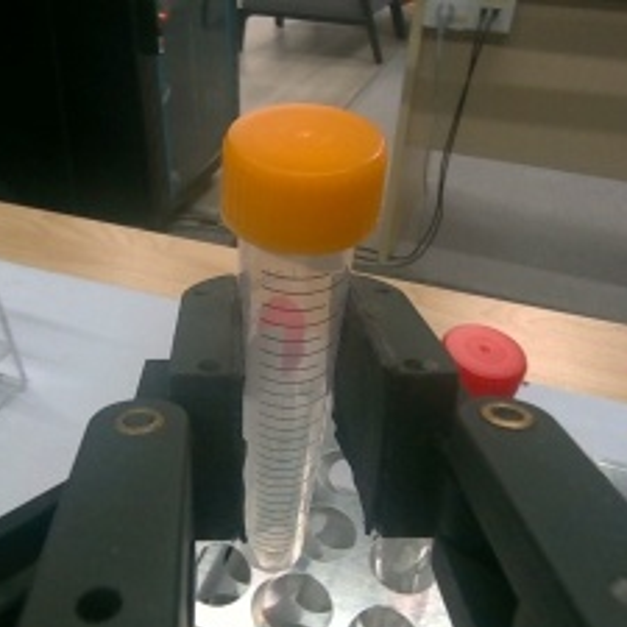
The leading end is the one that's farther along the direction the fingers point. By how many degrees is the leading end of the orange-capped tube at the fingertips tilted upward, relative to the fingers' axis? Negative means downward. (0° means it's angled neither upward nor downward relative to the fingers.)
-64
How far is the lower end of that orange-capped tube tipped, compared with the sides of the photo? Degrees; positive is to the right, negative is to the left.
-4
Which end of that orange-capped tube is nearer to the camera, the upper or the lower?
the upper end
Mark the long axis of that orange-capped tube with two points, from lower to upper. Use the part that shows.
column 276, row 571 and column 307, row 106
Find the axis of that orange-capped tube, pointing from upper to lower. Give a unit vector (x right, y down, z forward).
[-0.07, 0.75, 0.66]
